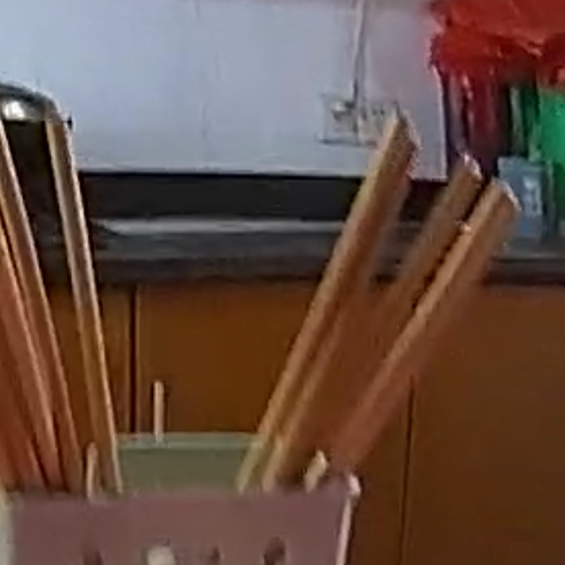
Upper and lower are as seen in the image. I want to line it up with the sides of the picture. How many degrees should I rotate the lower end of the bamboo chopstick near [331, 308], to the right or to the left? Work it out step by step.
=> Ends: lower [244, 491]; upper [410, 123]
Result: turn it 24° right
